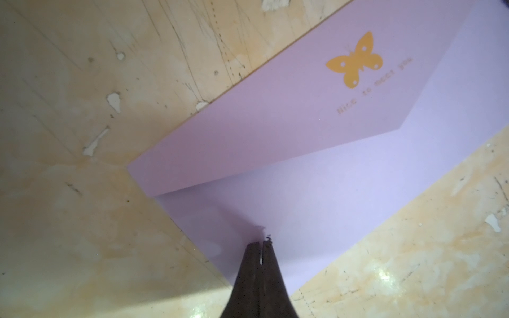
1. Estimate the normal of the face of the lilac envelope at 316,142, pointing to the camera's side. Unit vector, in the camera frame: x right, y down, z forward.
(0.15, 0.25, -0.96)
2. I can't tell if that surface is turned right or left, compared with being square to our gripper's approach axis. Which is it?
Right.
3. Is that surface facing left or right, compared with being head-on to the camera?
Right.
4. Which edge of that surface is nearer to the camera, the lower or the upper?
Upper.
